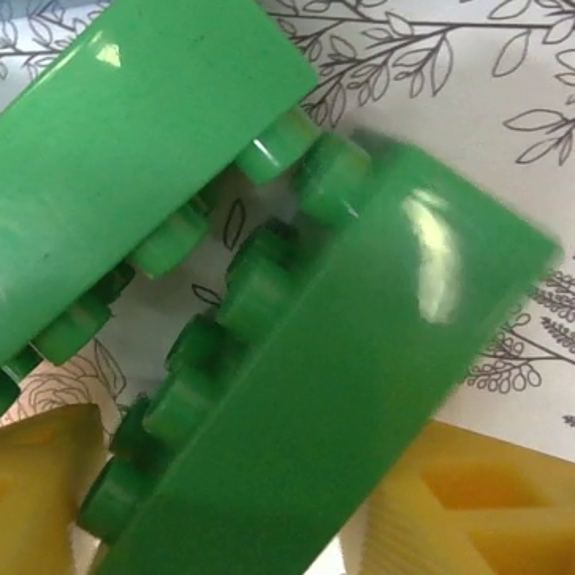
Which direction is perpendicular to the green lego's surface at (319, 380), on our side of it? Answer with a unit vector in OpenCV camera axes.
[0.09, 0.36, -0.93]
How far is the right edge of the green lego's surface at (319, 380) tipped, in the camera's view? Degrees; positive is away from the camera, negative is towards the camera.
8
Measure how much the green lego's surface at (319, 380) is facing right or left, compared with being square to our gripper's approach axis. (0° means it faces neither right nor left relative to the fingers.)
Left by 2 deg.
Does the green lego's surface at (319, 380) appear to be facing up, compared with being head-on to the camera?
No.
